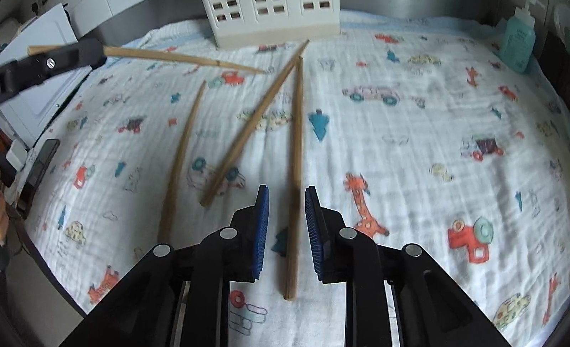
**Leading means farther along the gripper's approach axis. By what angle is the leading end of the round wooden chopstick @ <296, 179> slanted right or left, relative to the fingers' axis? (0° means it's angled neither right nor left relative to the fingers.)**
4° right

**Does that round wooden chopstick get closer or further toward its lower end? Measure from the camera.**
closer

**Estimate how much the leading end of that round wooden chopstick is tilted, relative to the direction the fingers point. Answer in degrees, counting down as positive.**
-36

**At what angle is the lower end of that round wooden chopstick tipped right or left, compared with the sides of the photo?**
2° left

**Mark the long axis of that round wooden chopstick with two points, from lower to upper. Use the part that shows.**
<290, 300> and <299, 57>

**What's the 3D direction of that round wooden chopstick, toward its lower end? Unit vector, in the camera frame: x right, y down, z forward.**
x=-0.06, y=0.86, z=-0.50

